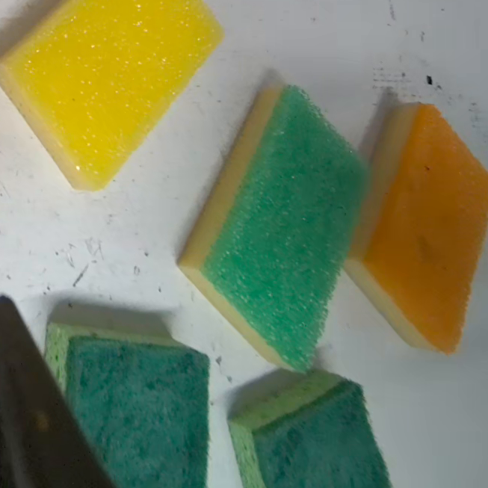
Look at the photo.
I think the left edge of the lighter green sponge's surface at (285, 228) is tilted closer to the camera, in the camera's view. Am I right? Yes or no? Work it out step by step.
Normal (right, down, forward): (0.76, 0.05, -0.64)
Result: Yes.
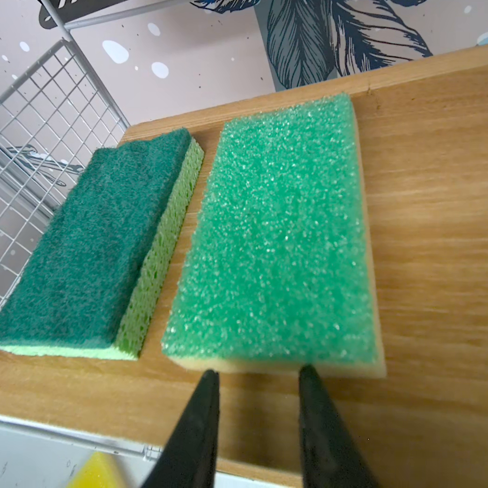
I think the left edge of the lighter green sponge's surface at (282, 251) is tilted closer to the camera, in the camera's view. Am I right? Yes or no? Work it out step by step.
Normal (right, down, forward): (-0.35, -0.52, -0.78)
Result: No.
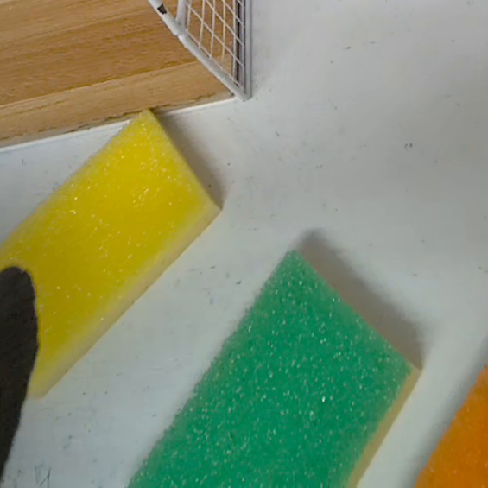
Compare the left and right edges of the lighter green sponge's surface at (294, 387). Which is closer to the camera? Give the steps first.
Normal (right, down, forward): (-0.37, -0.17, -0.91)
Result: Right.
